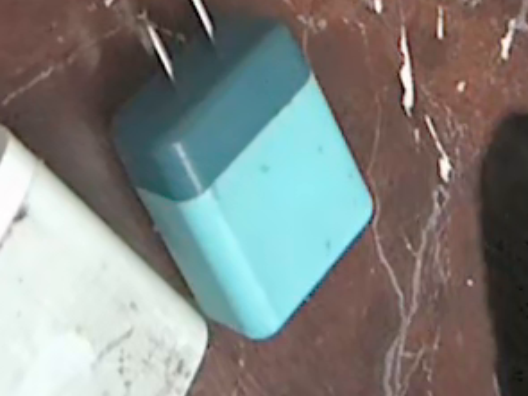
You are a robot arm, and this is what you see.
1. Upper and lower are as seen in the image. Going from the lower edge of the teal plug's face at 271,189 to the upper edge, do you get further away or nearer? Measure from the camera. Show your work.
Normal (right, down, forward): (0.59, 0.17, -0.79)
Result: nearer
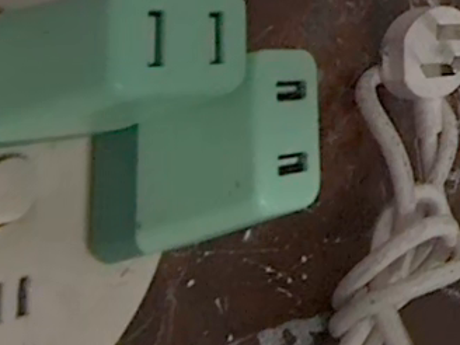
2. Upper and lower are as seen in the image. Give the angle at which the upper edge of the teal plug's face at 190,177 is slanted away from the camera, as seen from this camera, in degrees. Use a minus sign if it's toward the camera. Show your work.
Normal (right, down, forward): (-0.58, 0.09, -0.81)
Result: -6
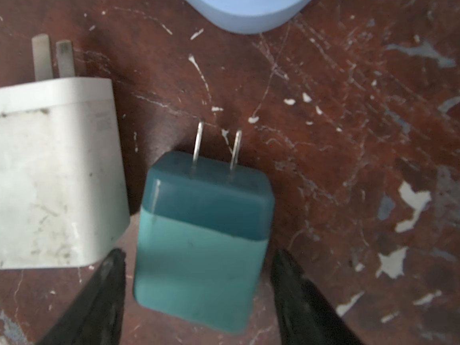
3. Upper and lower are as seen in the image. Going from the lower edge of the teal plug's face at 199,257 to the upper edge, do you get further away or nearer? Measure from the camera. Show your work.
Normal (right, down, forward): (-0.02, 0.32, -0.95)
Result: nearer
